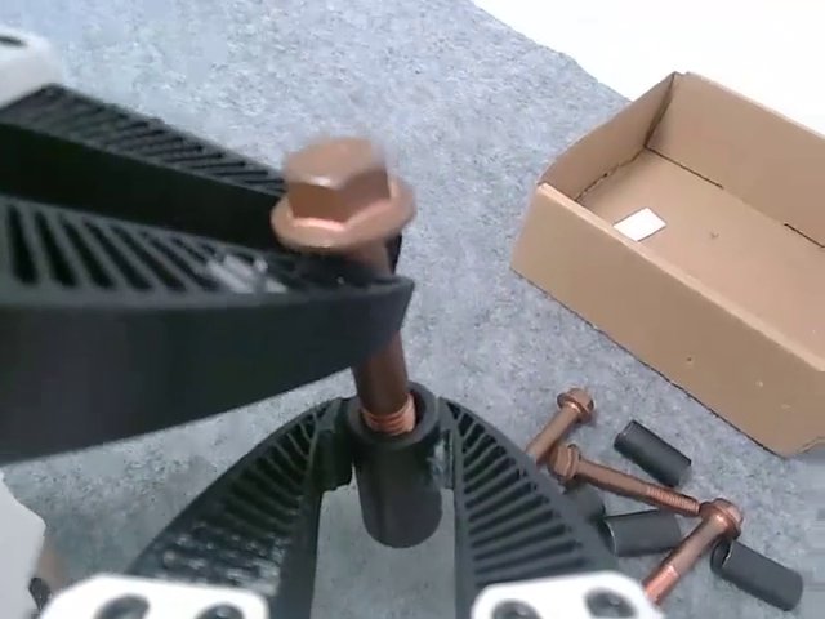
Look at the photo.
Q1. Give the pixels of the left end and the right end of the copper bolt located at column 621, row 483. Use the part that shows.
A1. column 550, row 457 and column 699, row 511

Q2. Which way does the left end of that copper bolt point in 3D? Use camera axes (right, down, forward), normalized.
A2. [-0.94, -0.34, 0.01]

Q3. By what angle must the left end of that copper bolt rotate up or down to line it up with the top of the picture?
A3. turn it 20 degrees down

